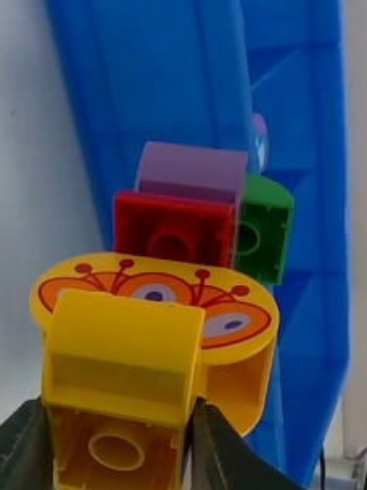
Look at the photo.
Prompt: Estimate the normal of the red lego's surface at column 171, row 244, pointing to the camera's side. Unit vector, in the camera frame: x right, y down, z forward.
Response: [-0.08, 0.52, -0.85]

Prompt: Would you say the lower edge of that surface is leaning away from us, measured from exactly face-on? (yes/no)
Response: yes

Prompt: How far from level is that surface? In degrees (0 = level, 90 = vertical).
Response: 73°

